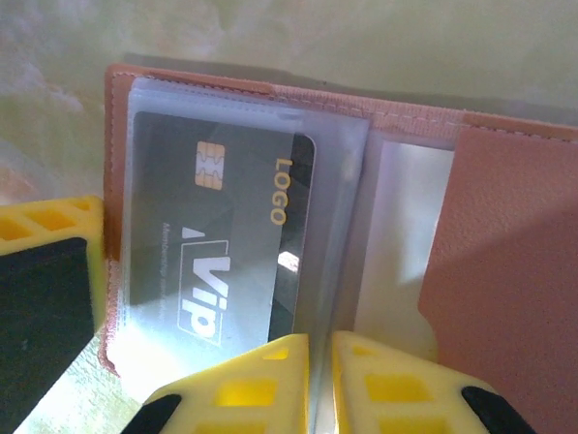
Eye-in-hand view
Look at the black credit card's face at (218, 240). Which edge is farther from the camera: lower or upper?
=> the lower edge
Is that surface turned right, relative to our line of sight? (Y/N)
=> N
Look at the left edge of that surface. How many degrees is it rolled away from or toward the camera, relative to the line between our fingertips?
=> away from the camera by 24 deg
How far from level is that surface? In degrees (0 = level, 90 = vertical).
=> 1 deg
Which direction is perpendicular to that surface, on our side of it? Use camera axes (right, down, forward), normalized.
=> (-0.48, 0.19, -0.86)
